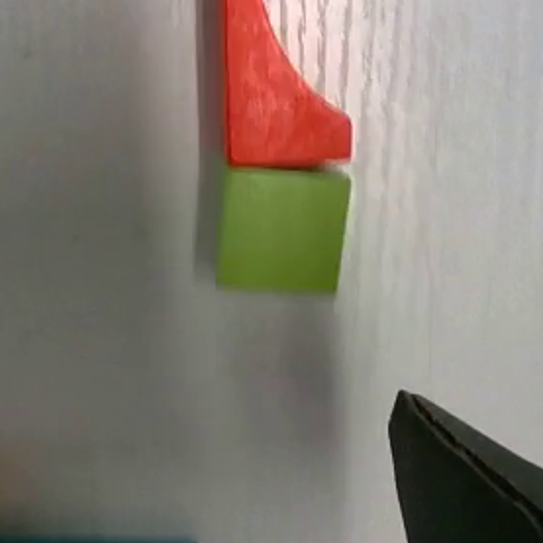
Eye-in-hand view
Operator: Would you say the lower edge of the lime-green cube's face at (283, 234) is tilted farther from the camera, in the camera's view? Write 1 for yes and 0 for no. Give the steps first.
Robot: Normal (right, down, forward): (0.11, 0.25, -0.96)
Result: 1
